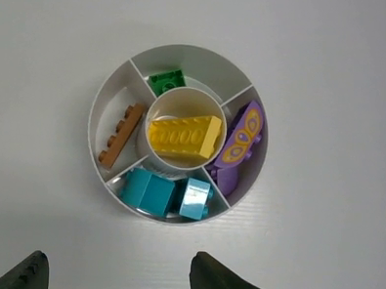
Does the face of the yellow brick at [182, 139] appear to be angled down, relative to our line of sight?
no
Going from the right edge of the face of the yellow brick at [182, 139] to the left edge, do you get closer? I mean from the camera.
no
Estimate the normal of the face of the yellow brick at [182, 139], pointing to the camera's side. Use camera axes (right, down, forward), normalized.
x=-0.39, y=-0.36, z=-0.85
